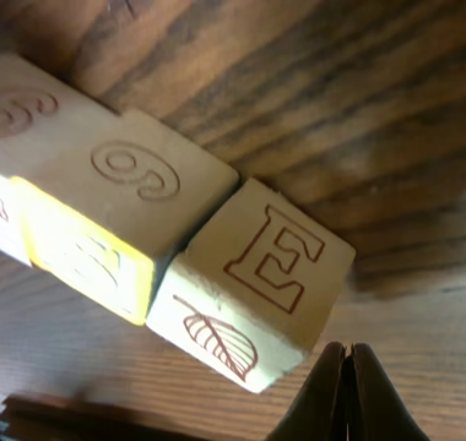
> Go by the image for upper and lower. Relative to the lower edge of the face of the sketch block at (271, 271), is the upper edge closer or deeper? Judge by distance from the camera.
deeper
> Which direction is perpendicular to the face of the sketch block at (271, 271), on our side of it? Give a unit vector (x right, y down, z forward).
[0.27, -0.53, -0.81]
